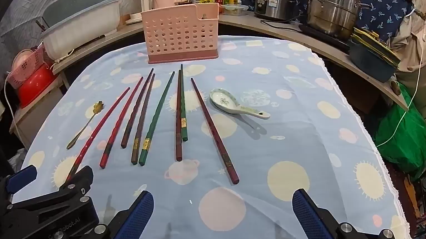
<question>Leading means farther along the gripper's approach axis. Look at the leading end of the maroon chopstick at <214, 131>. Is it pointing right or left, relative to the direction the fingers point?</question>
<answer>left</answer>
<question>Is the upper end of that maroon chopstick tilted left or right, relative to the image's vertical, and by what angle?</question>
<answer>23° left</answer>
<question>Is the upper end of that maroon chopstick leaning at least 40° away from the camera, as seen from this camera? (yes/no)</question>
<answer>yes</answer>
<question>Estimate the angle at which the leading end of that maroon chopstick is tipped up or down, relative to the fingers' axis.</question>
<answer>36° up</answer>
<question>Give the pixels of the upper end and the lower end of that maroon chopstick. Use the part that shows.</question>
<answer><191, 78> and <237, 183></answer>
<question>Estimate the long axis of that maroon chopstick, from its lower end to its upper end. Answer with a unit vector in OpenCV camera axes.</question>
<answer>x=-0.29, y=-0.63, z=0.72</answer>
